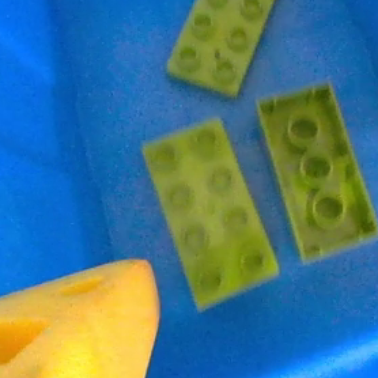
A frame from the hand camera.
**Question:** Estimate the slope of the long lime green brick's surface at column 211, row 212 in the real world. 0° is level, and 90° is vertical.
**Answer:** 1°

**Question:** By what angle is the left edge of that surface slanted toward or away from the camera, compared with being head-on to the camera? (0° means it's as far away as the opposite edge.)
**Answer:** Away by 4°

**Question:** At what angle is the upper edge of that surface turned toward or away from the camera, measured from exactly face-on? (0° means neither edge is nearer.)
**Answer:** Away by 3°

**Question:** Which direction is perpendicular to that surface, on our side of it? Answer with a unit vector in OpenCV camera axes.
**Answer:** x=-0.10, y=-0.10, z=-0.99

